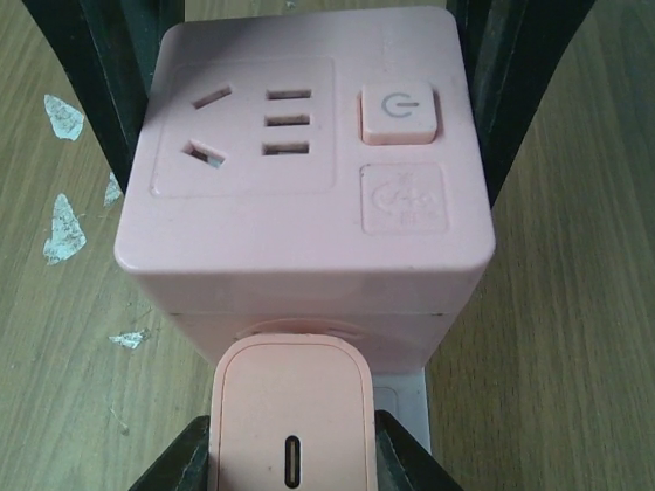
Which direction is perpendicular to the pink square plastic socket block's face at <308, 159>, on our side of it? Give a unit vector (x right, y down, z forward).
[-0.02, -0.47, -0.88]

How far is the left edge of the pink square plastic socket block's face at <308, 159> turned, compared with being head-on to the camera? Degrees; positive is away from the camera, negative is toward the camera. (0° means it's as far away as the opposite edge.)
4

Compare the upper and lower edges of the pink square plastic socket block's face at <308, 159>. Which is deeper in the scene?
upper

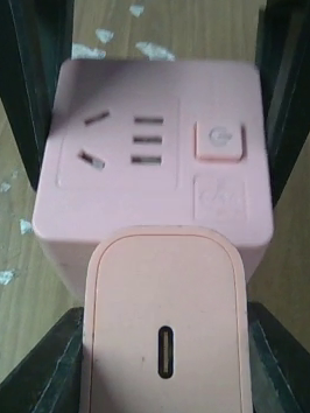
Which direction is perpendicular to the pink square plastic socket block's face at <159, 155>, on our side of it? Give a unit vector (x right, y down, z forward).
[-0.03, -0.42, -0.91]

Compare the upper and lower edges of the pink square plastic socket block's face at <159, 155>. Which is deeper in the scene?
upper

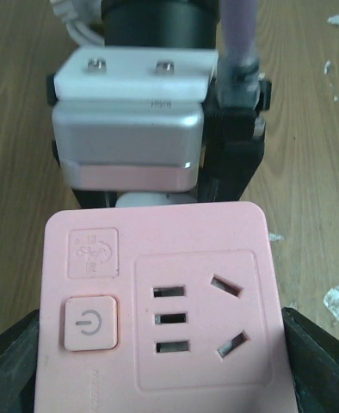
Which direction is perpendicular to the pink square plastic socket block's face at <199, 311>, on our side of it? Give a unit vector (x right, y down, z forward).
[0.02, -0.32, -0.95]

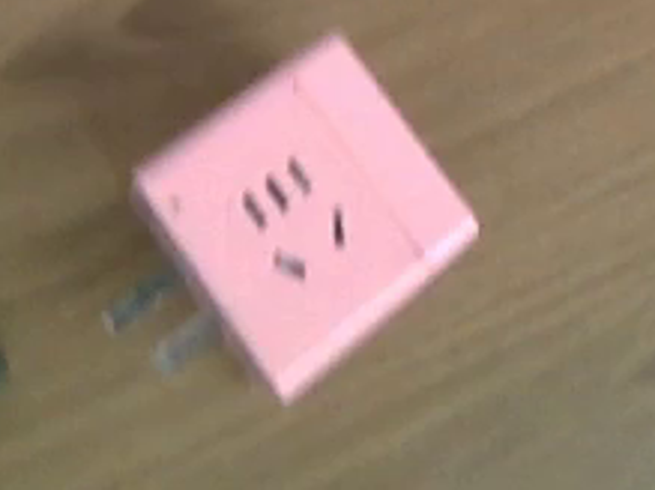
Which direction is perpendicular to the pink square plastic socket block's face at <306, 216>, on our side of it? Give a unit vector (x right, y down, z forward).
[0.16, -0.07, -0.99]

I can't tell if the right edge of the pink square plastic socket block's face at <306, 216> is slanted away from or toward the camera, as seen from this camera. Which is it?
away

